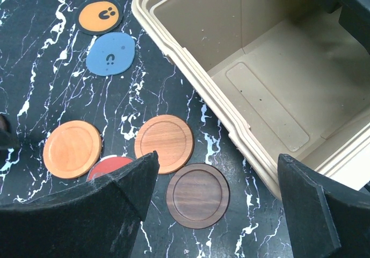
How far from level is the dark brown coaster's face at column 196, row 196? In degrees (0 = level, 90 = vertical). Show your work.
Normal (right, down, forward): [-0.23, -0.28, -0.93]
Up: [-0.24, -0.26, -0.94]
Result: 1°.
